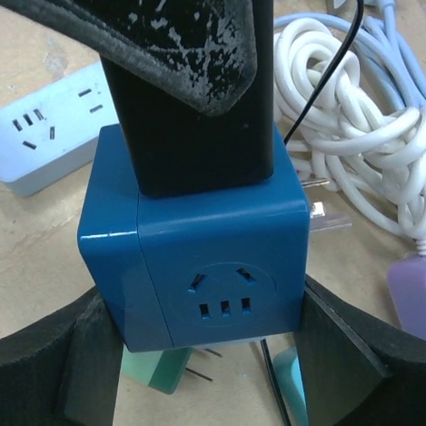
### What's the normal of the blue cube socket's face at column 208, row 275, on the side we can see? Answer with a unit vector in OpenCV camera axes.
(0.10, 0.63, -0.77)

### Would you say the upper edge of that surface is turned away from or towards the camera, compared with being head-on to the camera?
Towards

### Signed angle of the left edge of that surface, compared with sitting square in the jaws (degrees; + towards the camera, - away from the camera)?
6

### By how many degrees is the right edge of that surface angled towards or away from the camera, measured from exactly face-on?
8 degrees away

